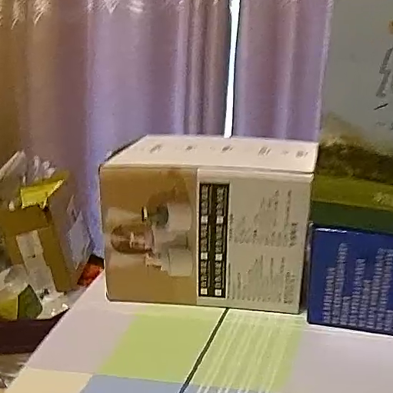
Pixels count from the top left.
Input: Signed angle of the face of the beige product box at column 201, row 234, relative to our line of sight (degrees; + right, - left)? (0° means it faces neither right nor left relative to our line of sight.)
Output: -13
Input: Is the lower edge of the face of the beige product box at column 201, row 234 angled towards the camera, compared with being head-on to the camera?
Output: No
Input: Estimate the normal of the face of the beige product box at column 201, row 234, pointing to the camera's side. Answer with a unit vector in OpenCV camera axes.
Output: x=-0.22, y=0.28, z=-0.93
